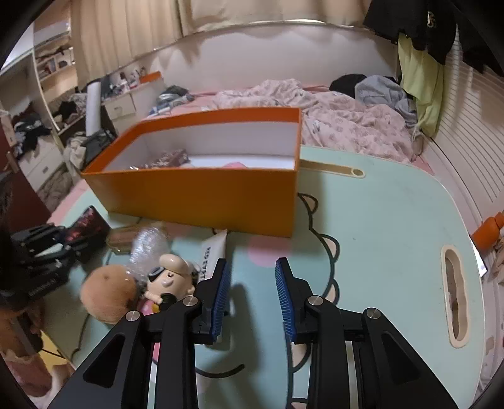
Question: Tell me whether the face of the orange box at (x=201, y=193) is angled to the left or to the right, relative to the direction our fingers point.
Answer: left

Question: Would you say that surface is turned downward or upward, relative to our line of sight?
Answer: down

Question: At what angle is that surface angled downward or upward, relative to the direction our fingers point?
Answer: down by 37°

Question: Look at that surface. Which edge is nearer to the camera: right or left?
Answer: right

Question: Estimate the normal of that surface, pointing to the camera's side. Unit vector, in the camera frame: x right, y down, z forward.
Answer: (-0.20, 0.74, -0.65)

